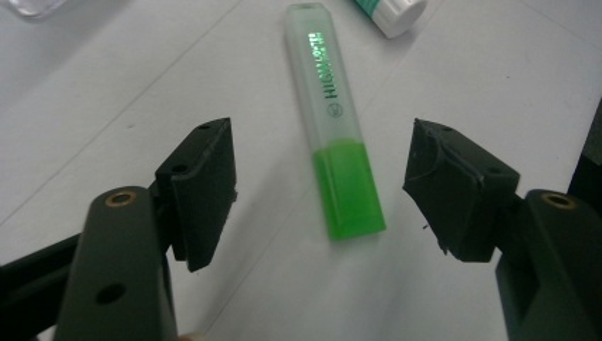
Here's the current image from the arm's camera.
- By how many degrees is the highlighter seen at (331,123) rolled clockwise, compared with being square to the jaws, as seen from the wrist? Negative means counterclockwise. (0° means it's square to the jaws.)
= -12
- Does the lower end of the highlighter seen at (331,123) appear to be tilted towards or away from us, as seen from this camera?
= Towards
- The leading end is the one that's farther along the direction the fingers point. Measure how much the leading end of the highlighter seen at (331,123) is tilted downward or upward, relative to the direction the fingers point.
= 56° up
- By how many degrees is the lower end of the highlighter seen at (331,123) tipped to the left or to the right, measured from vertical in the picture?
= 13° right
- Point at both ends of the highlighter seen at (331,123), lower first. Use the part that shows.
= (356,235) and (303,1)
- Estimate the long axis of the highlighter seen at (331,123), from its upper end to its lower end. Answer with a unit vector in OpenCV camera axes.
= (0.18, 0.94, -0.27)
